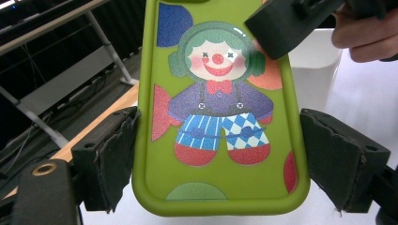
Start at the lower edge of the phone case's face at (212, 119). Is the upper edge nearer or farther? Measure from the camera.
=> Farther
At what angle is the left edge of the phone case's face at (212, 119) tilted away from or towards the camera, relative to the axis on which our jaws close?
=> 1 deg towards the camera
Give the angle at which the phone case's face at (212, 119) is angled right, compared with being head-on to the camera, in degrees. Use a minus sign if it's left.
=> 5
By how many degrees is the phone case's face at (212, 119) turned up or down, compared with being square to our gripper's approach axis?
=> 35 deg up
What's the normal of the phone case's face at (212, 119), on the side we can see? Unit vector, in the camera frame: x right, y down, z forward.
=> [0.02, -0.30, -0.95]
